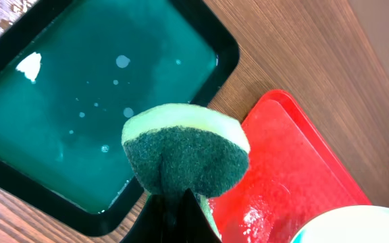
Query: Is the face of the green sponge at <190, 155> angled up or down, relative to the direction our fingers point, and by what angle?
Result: Down by 1°
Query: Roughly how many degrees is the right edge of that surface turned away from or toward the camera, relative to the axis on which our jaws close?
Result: Away by 8°
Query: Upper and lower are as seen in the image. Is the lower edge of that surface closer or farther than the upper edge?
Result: Farther
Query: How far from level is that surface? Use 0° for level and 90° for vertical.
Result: 27°
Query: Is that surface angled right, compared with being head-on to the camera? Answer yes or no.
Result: Yes
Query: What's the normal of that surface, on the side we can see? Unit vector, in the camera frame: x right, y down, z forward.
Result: (0.22, 0.44, -0.87)
